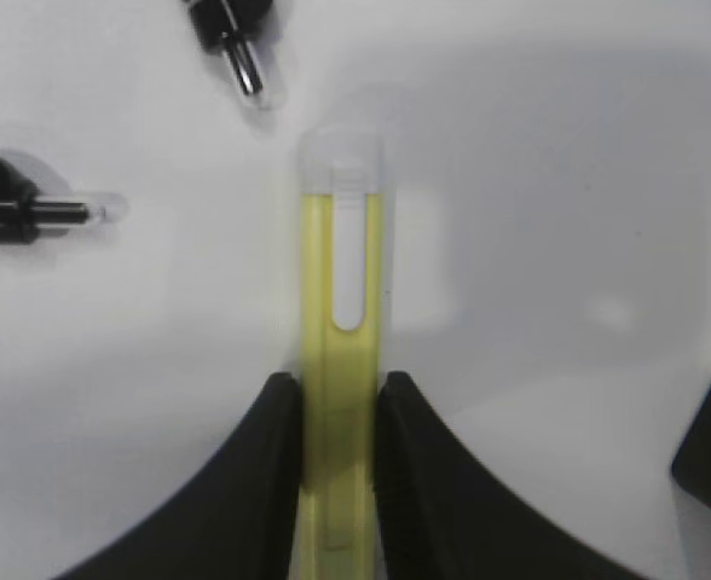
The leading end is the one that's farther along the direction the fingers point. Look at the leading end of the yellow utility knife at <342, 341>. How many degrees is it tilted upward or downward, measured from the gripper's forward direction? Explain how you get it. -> Ends: upper <346, 127>; lower <337, 579>
Axis, lower to upper (right, down, forward): [0.02, -0.99, -0.14]
Fingers: [-0.05, -0.45, 0.89]
Result: 71° up
